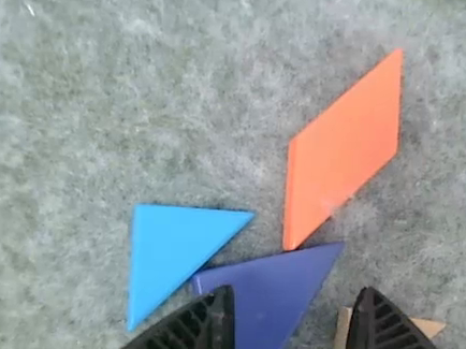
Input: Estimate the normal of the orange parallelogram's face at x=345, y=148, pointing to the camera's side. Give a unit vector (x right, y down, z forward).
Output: x=0.16, y=-0.15, z=-0.98
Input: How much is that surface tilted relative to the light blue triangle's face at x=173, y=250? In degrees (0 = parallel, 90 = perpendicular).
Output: 3°.
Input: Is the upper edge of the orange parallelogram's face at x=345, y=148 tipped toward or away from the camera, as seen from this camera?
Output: Away.
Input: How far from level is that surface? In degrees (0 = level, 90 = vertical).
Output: 2°.
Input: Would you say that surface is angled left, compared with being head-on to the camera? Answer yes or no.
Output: No.
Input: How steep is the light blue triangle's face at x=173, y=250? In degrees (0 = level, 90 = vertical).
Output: 2°.
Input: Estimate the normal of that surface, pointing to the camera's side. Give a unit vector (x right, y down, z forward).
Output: x=0.20, y=-0.11, z=-0.97
